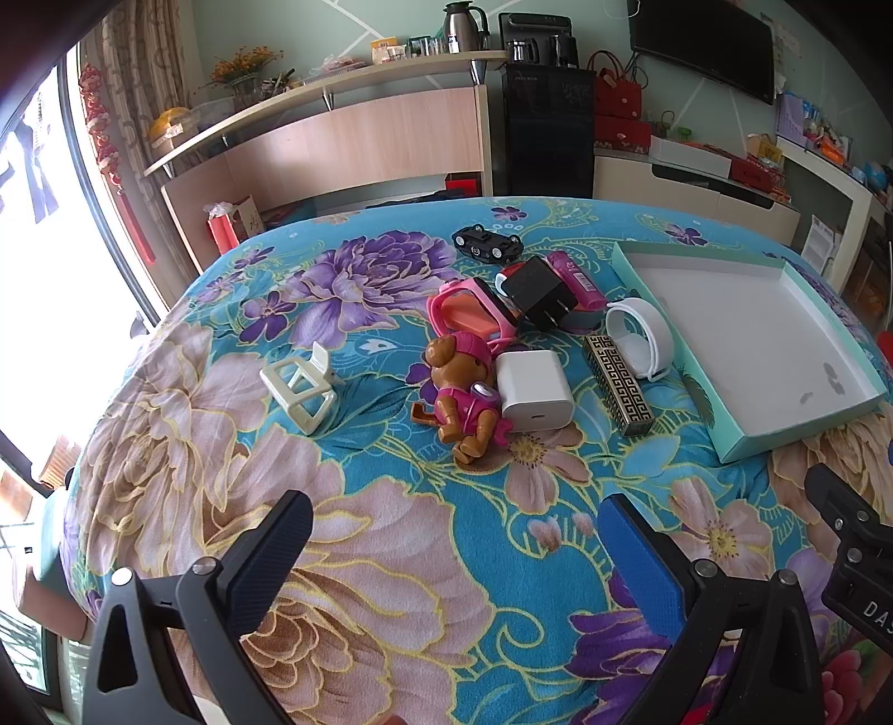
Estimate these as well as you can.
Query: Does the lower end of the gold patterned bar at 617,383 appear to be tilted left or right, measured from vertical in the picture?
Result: Right
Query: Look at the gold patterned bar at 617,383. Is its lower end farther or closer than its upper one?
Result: Closer
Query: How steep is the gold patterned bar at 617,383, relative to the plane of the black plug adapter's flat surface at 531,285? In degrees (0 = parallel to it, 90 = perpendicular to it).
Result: 3°
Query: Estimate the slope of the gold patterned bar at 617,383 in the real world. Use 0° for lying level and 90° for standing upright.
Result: 1°
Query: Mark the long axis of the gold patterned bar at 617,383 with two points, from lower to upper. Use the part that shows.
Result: 639,437 and 592,331
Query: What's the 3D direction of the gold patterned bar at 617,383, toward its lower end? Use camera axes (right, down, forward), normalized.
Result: (0.03, 0.70, -0.72)
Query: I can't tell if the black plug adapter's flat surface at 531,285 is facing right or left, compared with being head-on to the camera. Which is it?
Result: Left
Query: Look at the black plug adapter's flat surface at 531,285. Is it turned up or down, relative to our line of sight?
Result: Up
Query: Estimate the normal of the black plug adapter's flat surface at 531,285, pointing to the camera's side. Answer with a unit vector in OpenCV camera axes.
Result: (-0.68, -0.48, -0.56)
